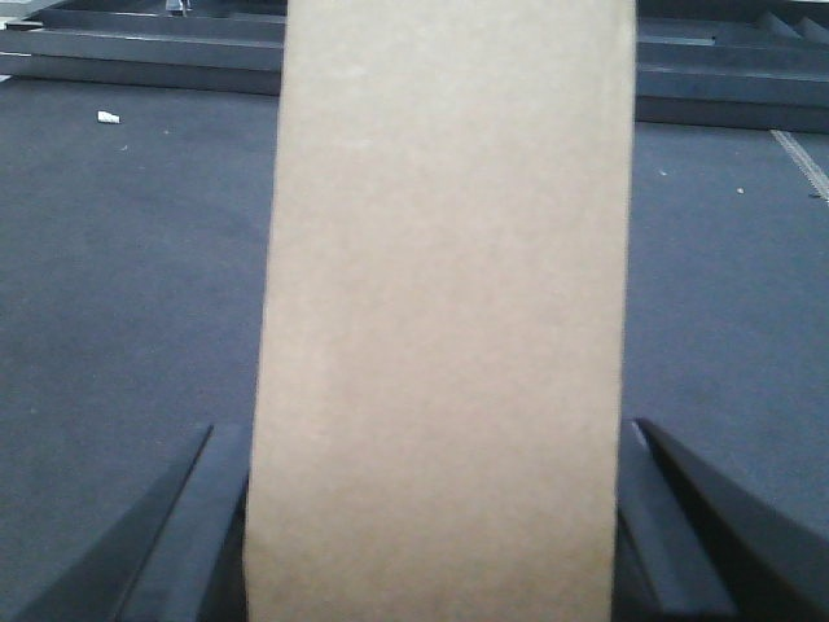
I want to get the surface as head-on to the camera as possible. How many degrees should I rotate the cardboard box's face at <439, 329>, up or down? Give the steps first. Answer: Normal (right, down, forward): [-0.03, -0.01, -1.00]
Result: turn it up by 1°
